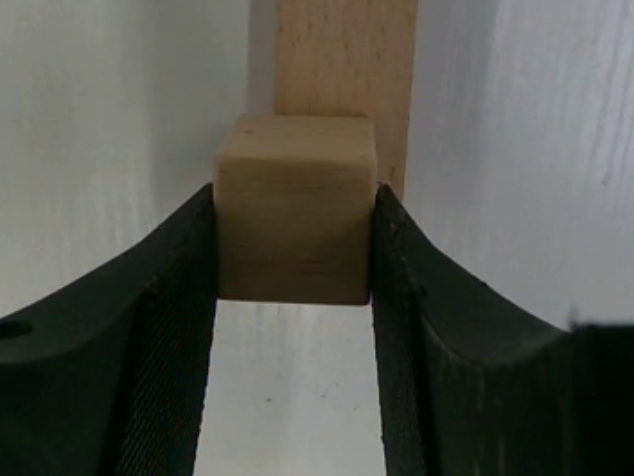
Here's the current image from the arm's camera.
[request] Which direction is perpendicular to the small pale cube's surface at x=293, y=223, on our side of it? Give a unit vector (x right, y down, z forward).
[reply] (-0.05, 0.41, -0.91)
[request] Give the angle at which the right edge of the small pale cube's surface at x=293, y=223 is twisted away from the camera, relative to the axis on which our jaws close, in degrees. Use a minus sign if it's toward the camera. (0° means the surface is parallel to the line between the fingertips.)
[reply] -2
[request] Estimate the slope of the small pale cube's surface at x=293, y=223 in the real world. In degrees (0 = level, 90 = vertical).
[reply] 3°.
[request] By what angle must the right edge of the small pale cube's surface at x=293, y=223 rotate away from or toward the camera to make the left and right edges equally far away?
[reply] Turn it away from the camera by 5°.
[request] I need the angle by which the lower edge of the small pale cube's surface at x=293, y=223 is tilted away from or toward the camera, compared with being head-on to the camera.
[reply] Away by 23°.
